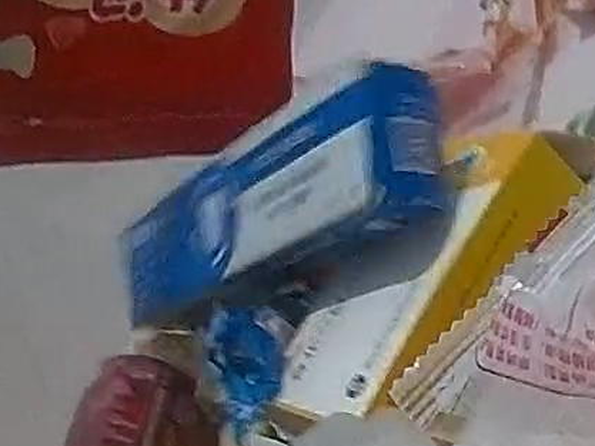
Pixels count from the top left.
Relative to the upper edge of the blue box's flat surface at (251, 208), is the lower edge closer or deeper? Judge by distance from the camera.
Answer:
closer
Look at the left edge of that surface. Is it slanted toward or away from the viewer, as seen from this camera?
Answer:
away from the viewer
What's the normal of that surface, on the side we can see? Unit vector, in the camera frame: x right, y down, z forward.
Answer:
x=-0.81, y=-0.31, z=-0.49
